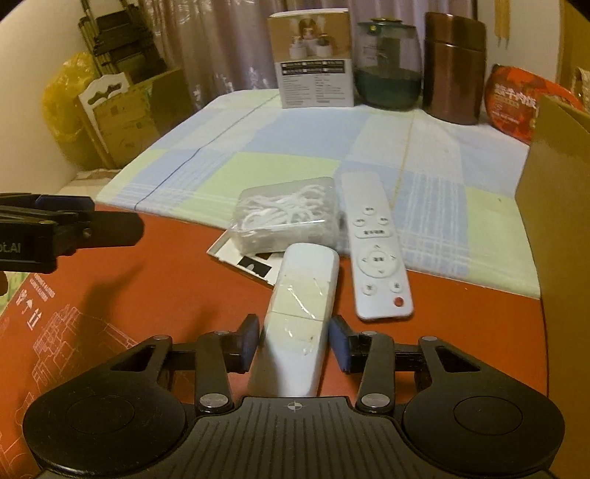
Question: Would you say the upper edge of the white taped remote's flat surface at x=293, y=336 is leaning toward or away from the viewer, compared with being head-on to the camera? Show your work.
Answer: Normal (right, down, forward): x=-0.02, y=-0.65, z=-0.76
Result: away

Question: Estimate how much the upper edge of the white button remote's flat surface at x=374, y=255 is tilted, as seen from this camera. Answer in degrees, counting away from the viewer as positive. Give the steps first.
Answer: Normal (right, down, forward): x=-0.12, y=-0.62, z=-0.77
Result: 36

